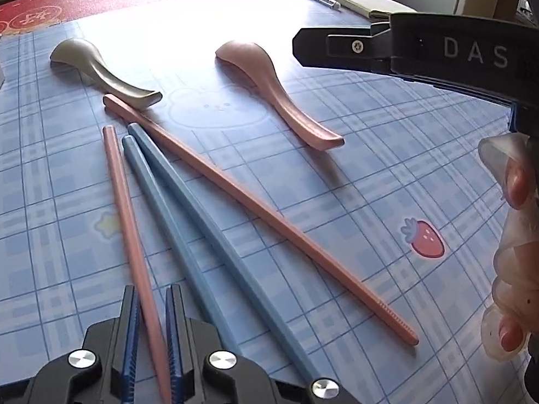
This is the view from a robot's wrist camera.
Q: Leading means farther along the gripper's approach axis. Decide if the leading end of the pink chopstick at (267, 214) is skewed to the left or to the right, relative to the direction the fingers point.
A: left
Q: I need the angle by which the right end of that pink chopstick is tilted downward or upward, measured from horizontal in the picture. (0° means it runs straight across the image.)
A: down by 38 deg
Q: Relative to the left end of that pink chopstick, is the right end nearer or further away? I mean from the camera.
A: nearer
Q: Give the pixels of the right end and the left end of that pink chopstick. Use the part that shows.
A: (418, 343) and (103, 97)
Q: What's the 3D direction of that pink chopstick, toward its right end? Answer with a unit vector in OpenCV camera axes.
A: x=0.78, y=0.57, z=-0.27
